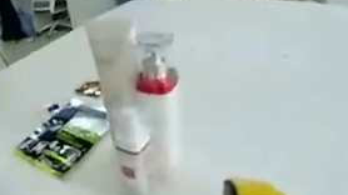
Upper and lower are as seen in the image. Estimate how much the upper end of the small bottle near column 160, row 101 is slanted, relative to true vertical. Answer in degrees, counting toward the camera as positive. -7
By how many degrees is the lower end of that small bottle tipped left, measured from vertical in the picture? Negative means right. -7
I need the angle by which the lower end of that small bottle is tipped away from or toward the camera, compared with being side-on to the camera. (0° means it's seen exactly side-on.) Away by 28 degrees.
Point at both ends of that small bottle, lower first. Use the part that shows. column 168, row 171 and column 150, row 32
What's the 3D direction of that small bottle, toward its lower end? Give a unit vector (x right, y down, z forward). [0.10, 0.90, 0.43]
